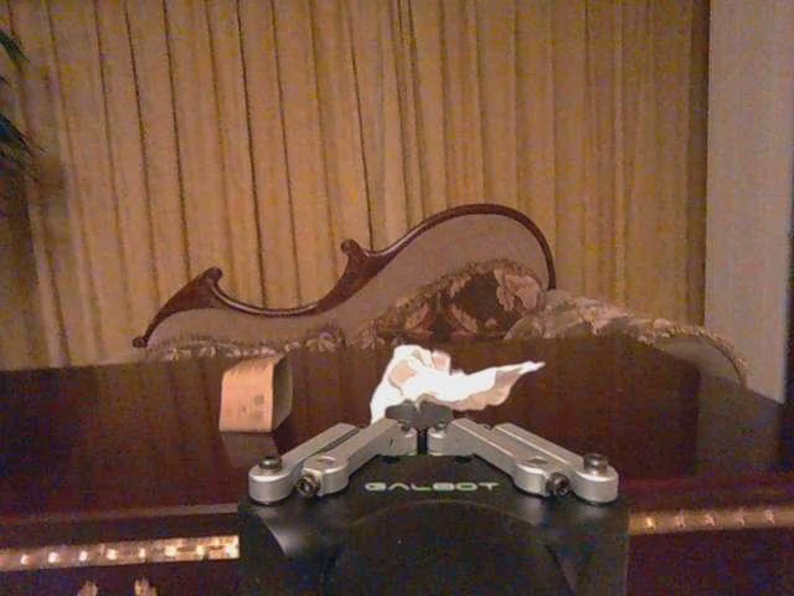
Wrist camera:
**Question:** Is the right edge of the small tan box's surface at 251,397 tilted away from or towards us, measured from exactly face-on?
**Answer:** towards us

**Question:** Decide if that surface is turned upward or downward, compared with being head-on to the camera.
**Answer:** upward

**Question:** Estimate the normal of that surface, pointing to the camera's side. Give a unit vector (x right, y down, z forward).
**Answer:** [-0.12, -0.40, -0.91]

